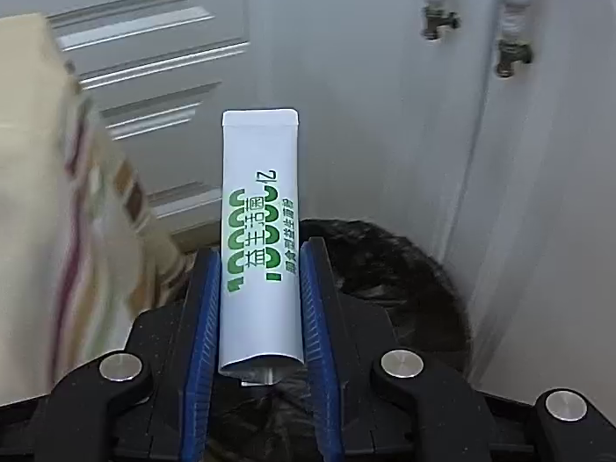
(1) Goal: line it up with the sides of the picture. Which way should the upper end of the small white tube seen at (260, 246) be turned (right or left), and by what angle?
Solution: Turn it left by 1°
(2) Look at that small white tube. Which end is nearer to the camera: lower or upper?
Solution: Lower
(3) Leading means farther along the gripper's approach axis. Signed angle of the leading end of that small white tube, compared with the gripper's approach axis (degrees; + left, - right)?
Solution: -1
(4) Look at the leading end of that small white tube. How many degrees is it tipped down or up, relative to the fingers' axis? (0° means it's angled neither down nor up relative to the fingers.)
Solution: Up by 26°
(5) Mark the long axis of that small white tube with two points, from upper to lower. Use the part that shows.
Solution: (263, 108) and (256, 383)
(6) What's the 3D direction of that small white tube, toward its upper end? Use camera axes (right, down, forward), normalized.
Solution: (-0.04, -0.79, 0.62)
